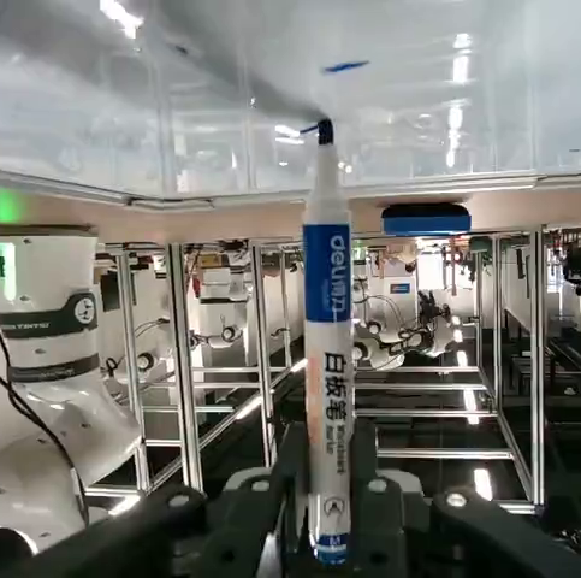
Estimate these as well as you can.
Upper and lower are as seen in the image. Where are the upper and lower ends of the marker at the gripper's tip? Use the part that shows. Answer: (326, 119) and (331, 564)
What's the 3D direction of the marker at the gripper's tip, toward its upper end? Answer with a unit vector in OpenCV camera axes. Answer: x=-0.02, y=-0.99, z=-0.10
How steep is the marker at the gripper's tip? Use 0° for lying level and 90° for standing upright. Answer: 87°
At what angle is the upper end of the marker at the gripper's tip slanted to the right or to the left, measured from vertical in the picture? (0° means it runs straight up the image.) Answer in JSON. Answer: {"direction": "left", "degrees": 1}
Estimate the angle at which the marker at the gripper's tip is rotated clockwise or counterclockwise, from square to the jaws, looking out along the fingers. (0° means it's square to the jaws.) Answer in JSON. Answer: {"direction": "none", "degrees": 0}
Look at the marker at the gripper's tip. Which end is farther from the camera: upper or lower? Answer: the lower end
